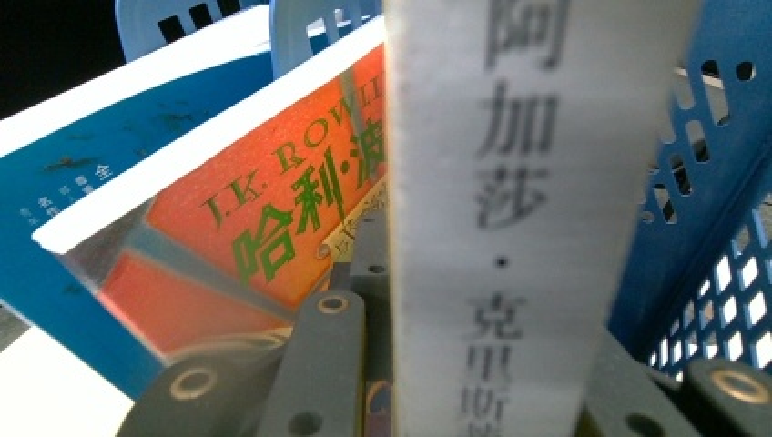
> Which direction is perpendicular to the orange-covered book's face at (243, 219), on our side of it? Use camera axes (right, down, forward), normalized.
x=0.79, y=0.29, z=-0.55
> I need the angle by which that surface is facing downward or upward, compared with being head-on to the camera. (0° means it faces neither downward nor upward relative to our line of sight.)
down by 20 deg
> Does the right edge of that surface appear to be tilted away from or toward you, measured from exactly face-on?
away
